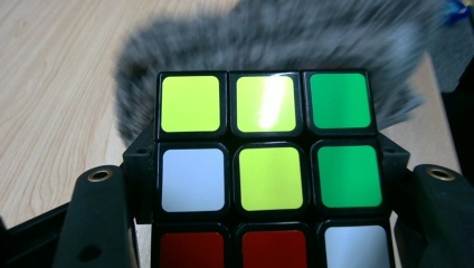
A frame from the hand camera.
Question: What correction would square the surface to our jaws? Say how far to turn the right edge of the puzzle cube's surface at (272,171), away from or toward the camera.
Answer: 0 deg

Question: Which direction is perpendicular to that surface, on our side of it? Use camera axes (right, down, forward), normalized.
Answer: [-0.01, -0.21, -0.98]

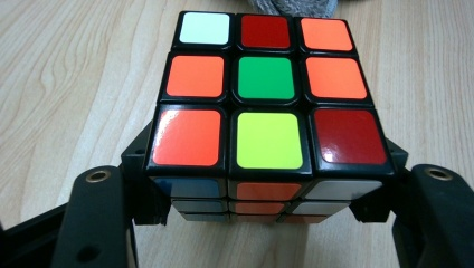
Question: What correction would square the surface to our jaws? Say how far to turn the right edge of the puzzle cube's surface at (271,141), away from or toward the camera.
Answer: turn it 1 deg toward the camera

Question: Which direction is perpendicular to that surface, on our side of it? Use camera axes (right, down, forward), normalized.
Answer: [0.02, -0.46, -0.89]

